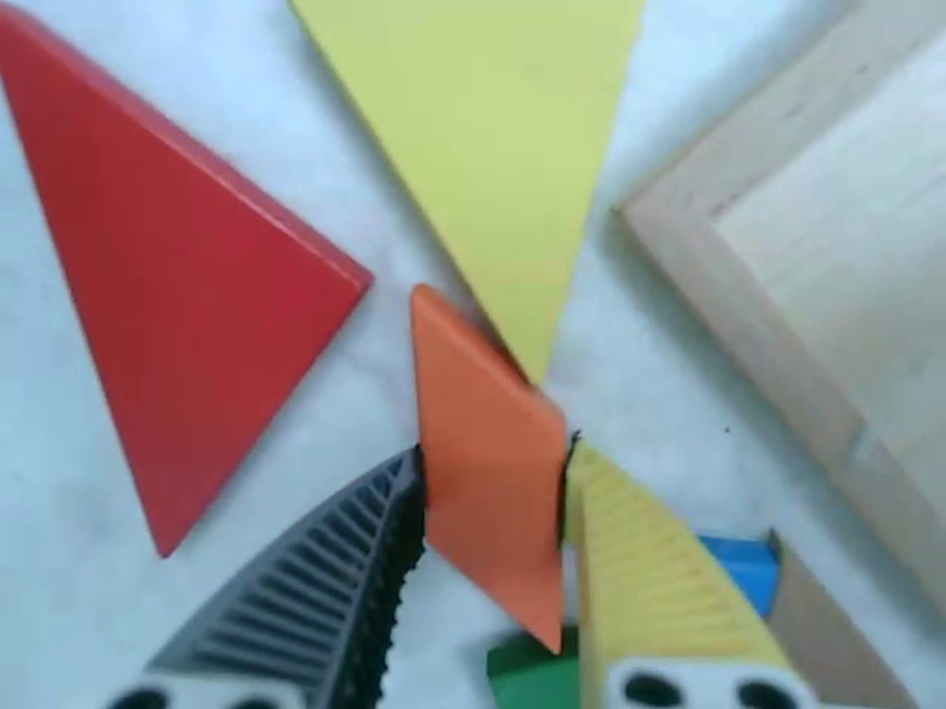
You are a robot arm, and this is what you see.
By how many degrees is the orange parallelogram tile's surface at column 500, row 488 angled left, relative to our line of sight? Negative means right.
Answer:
9
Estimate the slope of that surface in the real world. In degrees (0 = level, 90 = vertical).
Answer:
8 degrees
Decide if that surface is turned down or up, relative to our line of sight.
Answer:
Down
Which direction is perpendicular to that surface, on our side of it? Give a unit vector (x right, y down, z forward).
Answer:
[-0.17, 0.38, -0.91]
